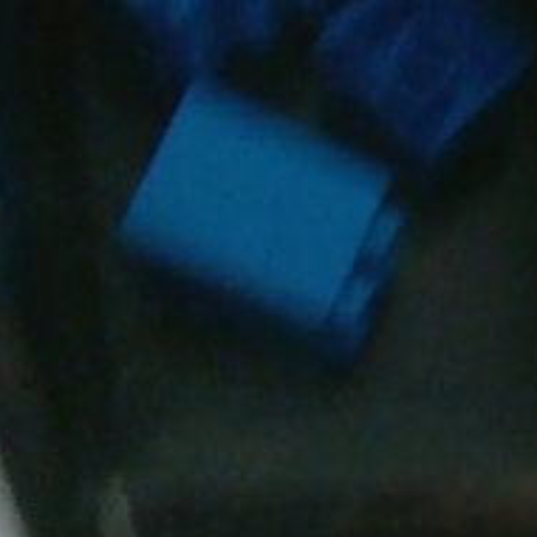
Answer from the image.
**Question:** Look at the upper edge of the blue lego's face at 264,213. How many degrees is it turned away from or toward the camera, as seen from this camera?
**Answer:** 26 degrees away from the camera

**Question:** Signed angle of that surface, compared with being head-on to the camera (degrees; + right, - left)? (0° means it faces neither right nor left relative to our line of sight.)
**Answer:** 0

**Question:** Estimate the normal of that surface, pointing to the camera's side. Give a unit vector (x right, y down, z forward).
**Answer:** x=-0.01, y=-0.40, z=-0.92

